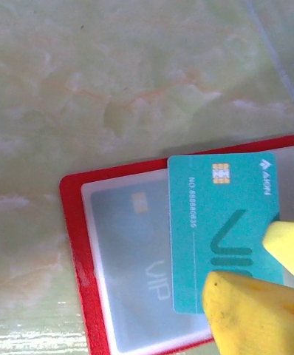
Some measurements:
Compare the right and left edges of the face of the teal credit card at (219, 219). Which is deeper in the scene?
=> right
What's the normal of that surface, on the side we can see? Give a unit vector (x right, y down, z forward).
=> [0.11, -0.06, -0.99]
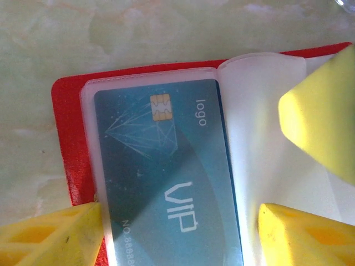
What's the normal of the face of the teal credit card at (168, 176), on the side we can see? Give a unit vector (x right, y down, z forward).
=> [0.19, -0.08, -0.98]
